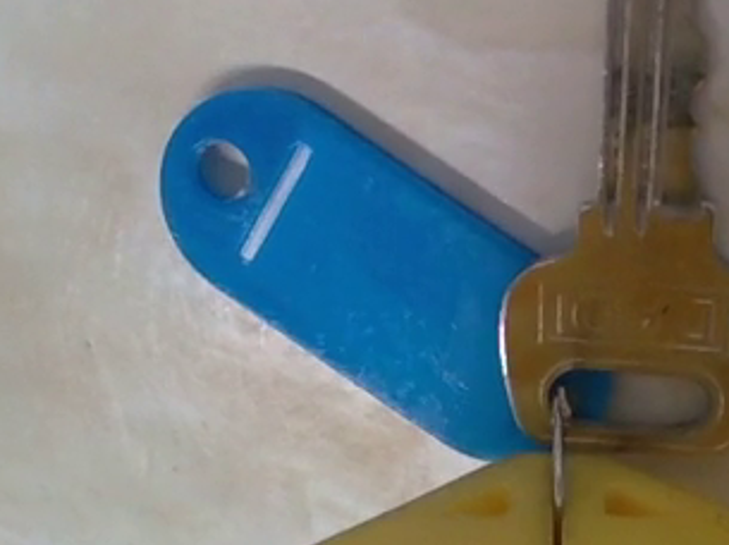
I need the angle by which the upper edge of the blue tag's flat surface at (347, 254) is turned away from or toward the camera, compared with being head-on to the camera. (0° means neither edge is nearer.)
Toward by 25°
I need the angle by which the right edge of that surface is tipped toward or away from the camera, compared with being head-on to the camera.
Toward by 28°
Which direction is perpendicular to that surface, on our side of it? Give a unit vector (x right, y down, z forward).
[-0.41, 0.40, -0.82]
